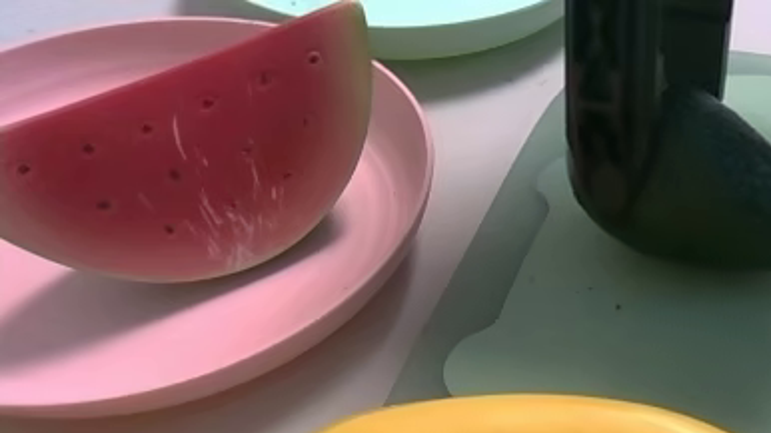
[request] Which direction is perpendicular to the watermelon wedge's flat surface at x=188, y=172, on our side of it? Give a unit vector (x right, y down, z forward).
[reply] (0.36, 0.31, -0.88)
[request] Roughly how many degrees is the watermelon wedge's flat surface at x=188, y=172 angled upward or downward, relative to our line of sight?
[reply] downward by 16°
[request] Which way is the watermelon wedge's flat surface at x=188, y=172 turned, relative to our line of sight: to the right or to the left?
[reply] to the right
